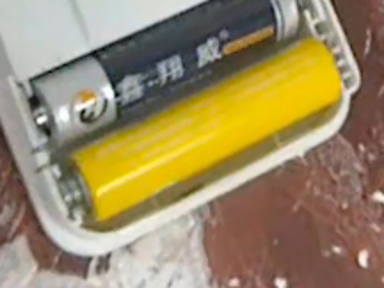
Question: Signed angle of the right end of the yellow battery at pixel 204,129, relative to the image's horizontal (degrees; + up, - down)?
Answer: 26

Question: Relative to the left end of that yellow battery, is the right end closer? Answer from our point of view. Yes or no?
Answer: No.

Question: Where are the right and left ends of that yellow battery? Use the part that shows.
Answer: 337,64 and 69,196

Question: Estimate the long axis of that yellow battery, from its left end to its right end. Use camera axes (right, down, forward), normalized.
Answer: [0.86, -0.39, 0.33]

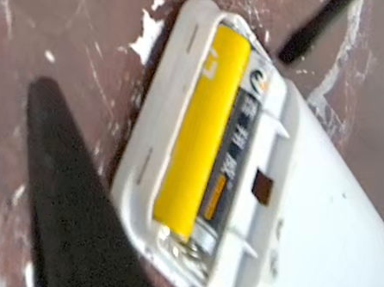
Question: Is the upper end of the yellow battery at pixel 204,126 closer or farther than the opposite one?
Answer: Farther.

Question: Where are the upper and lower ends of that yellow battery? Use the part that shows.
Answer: 236,31 and 169,229

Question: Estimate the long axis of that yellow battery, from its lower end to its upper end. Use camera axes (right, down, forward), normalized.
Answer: [0.40, -0.86, 0.31]

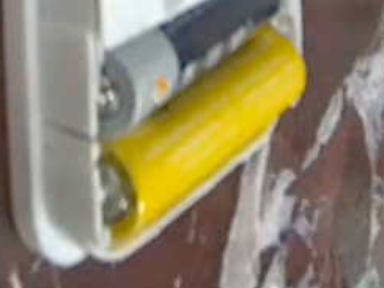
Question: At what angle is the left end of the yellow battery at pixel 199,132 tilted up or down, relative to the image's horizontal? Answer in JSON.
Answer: {"direction": "down", "degrees": 38}

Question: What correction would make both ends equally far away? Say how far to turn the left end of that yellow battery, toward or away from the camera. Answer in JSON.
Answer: {"turn": "away", "degrees": 47}

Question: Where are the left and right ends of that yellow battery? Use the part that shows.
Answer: 97,210 and 300,53

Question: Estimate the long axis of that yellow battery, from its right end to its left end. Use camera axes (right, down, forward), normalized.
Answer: [-0.57, 0.41, -0.72]

